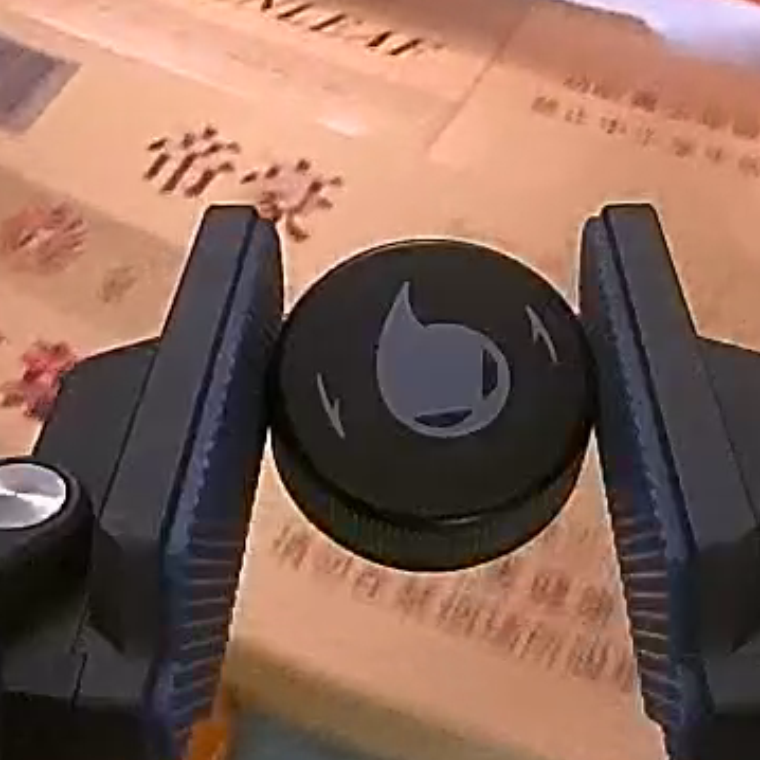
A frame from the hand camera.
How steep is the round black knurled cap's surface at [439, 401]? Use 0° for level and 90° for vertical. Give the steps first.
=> Normal (right, down, forward): [-0.02, -0.25, -0.97]
Up: [0.03, -0.59, -0.81]
Result: 21 deg
